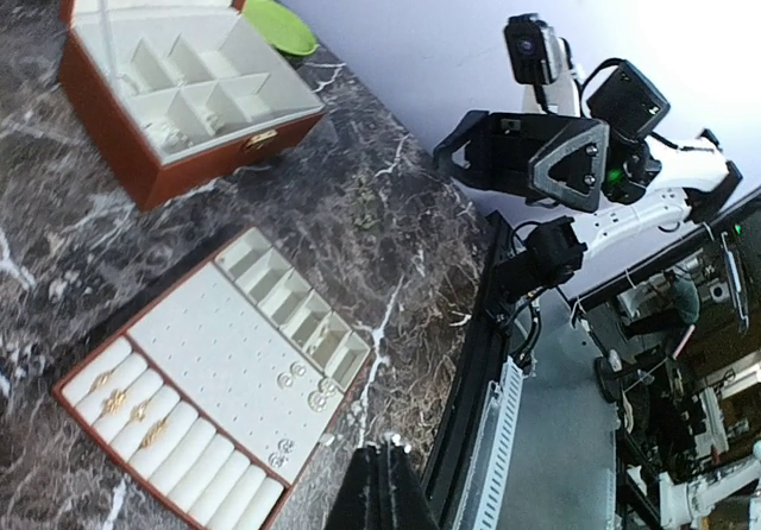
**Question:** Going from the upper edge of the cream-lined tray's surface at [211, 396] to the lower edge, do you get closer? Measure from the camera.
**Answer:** yep

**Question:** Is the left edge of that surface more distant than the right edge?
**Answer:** nope

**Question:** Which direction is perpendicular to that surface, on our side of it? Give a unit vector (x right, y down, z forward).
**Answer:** [0.65, -0.47, -0.60]

